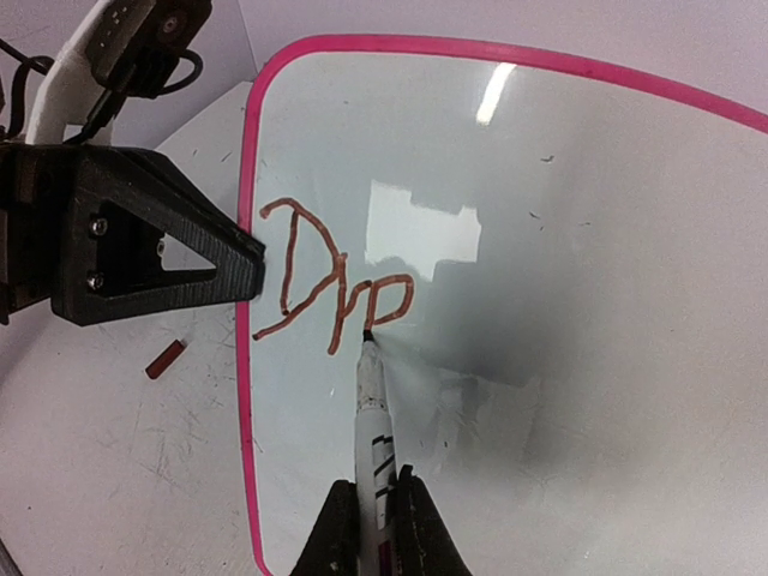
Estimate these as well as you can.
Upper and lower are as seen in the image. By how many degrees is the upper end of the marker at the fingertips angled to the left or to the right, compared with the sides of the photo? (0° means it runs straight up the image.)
To the left by 3°.

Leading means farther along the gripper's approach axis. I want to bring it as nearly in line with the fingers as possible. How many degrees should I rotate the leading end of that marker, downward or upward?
Turn it downward by 1°.

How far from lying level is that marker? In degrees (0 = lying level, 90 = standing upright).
26°.

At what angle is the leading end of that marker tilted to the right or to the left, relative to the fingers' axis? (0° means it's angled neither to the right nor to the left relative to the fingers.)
To the left by 2°.

